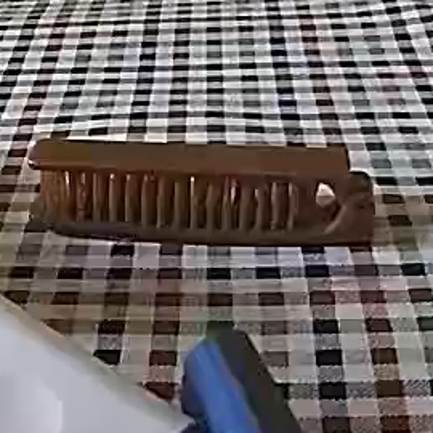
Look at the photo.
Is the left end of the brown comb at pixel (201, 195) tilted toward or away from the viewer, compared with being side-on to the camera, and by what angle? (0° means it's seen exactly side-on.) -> 4 degrees away
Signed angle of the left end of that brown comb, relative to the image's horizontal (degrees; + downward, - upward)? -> -2
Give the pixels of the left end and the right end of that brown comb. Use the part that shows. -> (27, 190) and (375, 199)
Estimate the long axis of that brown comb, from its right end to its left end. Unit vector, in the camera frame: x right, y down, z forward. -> (-1.00, -0.03, 0.05)
